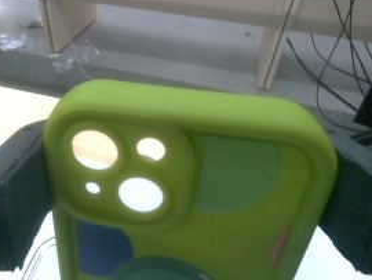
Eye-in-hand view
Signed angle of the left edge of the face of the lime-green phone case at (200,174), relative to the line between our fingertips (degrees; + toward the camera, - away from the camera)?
-7
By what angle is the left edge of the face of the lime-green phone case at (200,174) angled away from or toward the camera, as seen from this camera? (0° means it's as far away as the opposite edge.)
3 degrees toward the camera.
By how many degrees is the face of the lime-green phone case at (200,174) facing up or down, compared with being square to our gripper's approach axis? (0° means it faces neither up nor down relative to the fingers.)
3 degrees down.
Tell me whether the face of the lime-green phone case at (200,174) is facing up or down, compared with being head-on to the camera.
Down.
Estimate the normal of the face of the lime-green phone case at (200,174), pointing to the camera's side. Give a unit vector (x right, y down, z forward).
[0.01, 0.42, -0.91]
